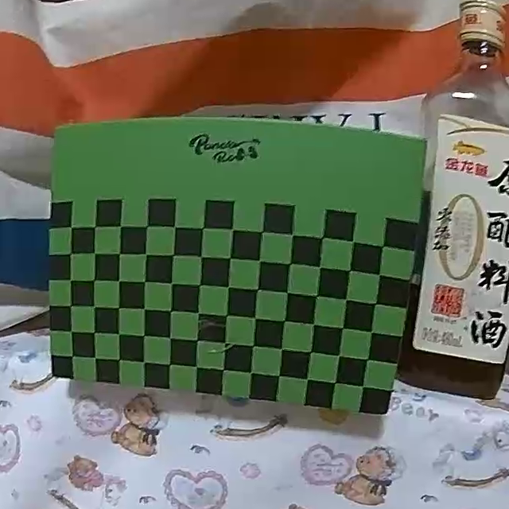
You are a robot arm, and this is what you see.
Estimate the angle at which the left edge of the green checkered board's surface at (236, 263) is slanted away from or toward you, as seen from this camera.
Away by 9°.
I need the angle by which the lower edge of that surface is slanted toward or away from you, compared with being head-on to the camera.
Away by 5°.
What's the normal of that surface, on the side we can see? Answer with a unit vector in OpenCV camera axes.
[-0.12, 0.06, -0.99]
